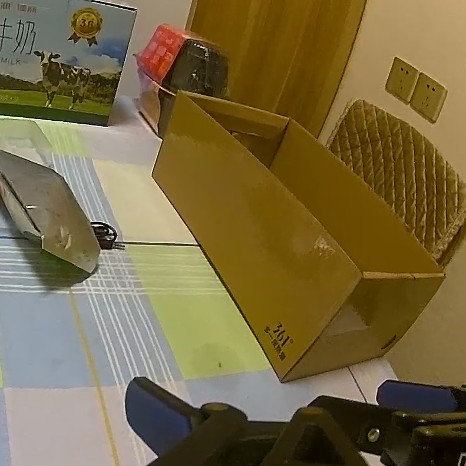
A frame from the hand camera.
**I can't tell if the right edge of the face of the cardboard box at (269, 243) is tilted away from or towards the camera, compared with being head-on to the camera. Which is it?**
towards

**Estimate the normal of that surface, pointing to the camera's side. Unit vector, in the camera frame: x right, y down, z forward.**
(-0.76, -0.01, -0.64)

